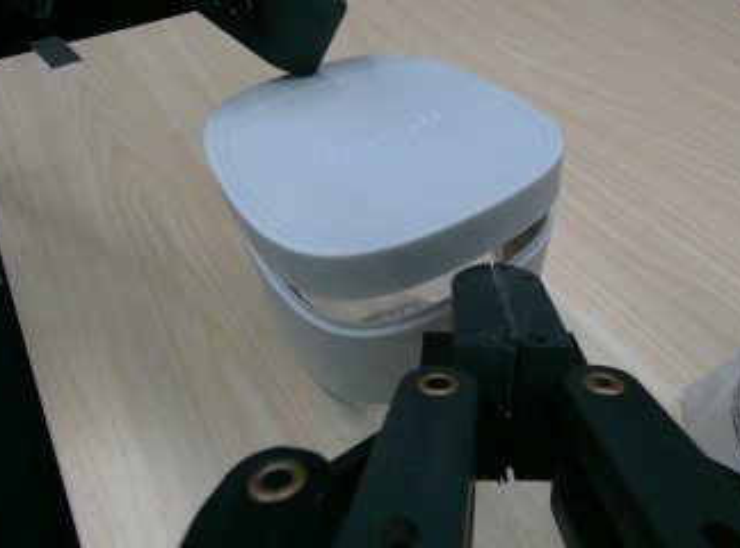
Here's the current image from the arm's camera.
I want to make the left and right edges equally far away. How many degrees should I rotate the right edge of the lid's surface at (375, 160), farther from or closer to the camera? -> turn it 8° farther from the camera
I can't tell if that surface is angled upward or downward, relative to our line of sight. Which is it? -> upward
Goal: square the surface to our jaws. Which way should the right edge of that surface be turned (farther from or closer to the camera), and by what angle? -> turn it 1° closer to the camera
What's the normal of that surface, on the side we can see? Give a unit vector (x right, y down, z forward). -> [-0.10, -0.62, -0.78]
